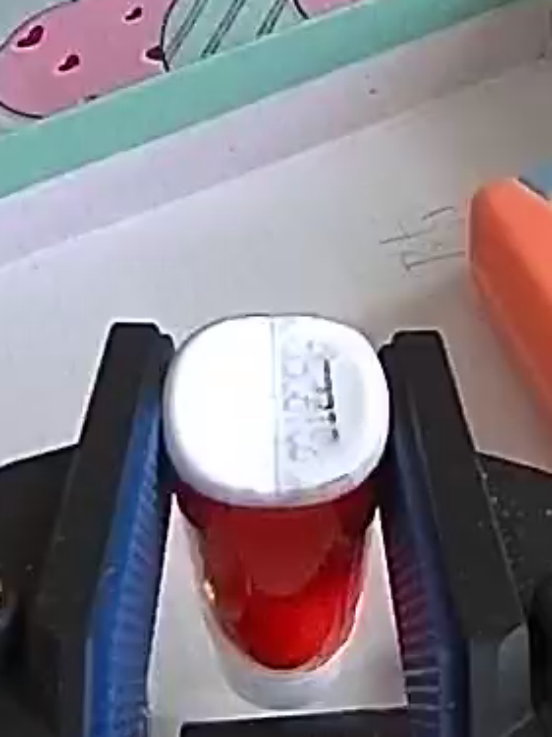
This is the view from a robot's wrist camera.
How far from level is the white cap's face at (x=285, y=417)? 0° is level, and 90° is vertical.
13 deg

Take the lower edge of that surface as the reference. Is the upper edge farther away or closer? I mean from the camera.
farther away

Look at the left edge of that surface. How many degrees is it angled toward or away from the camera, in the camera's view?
away from the camera by 2 deg

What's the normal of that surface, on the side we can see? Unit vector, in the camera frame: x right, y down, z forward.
(-0.03, -0.63, -0.78)

